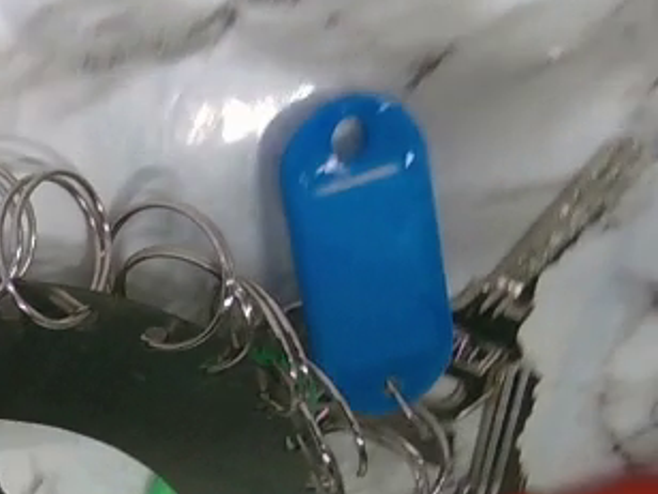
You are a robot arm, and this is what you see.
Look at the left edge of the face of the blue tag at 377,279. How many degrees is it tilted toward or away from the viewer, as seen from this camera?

21 deg toward

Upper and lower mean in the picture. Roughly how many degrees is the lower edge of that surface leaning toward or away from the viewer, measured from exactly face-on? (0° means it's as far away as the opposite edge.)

20 deg away

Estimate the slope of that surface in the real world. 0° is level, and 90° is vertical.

11 deg

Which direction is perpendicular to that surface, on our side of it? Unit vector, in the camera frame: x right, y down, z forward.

x=0.29, y=0.28, z=-0.91

